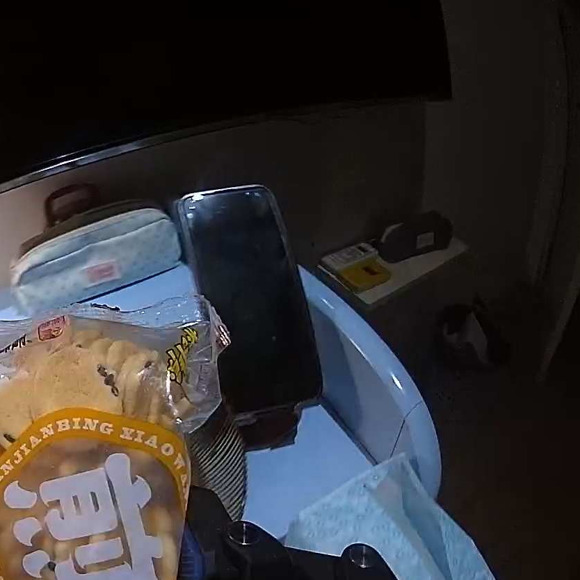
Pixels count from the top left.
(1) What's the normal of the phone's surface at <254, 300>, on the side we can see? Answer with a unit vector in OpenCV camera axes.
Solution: (0.32, -0.26, -0.91)
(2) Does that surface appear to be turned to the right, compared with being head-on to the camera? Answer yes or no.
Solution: Yes.
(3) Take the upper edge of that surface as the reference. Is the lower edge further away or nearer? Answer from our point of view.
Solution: Nearer.
